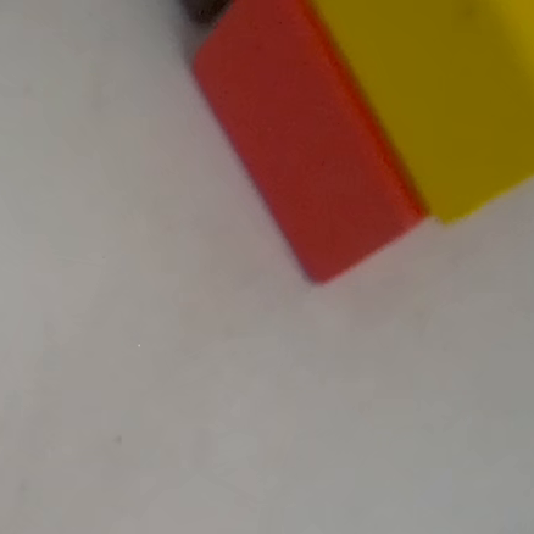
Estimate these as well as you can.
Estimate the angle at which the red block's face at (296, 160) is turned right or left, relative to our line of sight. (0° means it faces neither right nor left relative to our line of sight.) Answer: 35 degrees left
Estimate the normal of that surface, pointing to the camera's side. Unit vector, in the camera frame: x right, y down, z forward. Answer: x=-0.56, y=0.40, z=-0.73
